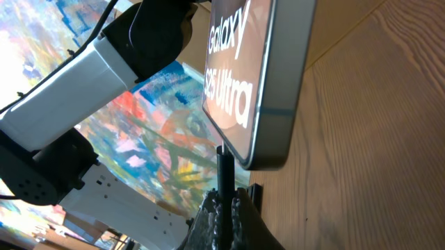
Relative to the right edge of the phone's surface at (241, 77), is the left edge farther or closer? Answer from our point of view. farther
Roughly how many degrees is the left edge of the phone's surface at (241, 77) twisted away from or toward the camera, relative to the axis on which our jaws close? away by 76 deg
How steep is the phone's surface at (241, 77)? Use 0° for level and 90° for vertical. 27 deg
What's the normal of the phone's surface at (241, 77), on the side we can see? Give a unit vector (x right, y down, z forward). x=-0.97, y=-0.07, z=-0.24
